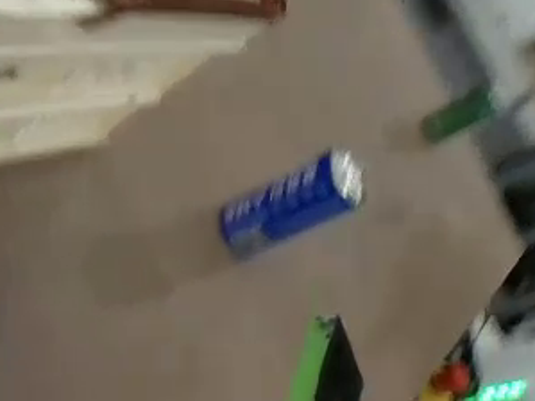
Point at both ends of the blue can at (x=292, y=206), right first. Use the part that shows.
(x=362, y=175) and (x=222, y=237)

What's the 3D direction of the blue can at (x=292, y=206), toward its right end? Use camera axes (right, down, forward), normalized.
[0.75, -0.34, -0.56]

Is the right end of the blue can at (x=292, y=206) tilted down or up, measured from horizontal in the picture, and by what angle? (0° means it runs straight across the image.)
24 degrees up

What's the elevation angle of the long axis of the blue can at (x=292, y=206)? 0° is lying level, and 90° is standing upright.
87 degrees

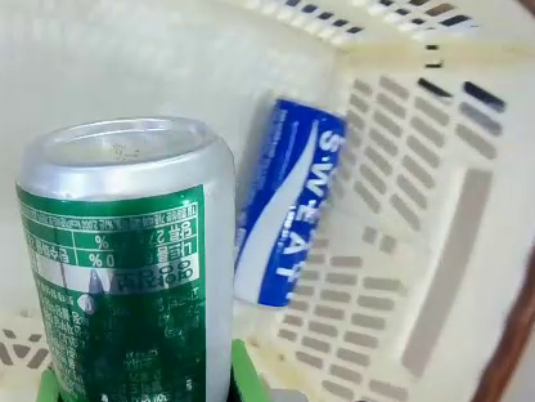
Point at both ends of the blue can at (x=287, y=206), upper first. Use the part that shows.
(x=314, y=106) and (x=256, y=305)

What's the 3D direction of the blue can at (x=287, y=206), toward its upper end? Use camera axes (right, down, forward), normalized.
[0.28, -0.96, -0.07]

